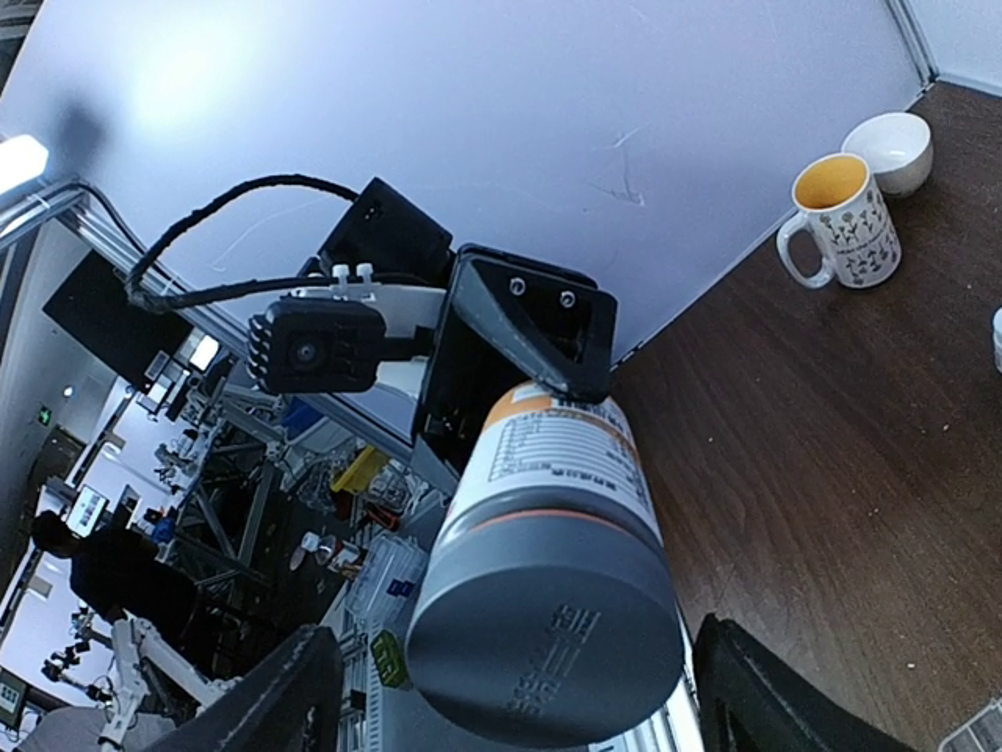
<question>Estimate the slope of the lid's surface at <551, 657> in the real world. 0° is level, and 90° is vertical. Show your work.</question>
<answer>Normal (right, down, forward): (-0.08, 0.22, -0.97)
Up: (-0.70, -0.54, -0.47)
Result: 67°</answer>
